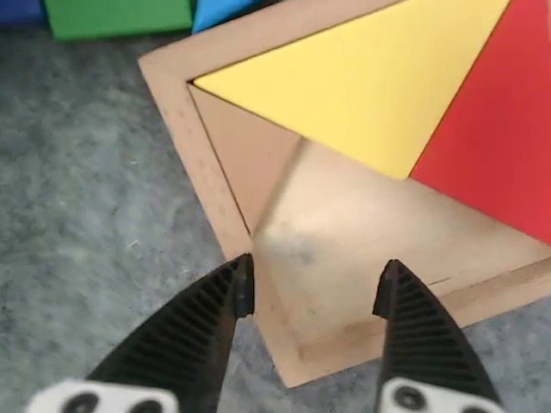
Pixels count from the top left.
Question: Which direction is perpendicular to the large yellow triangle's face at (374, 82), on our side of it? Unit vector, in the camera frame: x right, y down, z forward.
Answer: [0.05, 0.28, -0.96]

